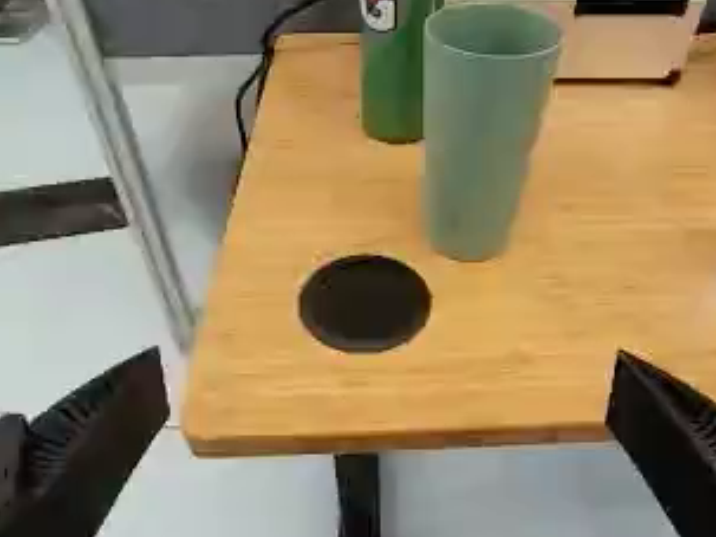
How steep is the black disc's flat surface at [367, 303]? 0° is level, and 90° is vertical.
2°
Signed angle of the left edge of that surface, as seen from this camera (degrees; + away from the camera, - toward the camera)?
3
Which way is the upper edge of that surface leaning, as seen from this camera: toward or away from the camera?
away from the camera
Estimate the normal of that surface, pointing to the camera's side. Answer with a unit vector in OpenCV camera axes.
x=-0.05, y=-0.73, z=-0.68
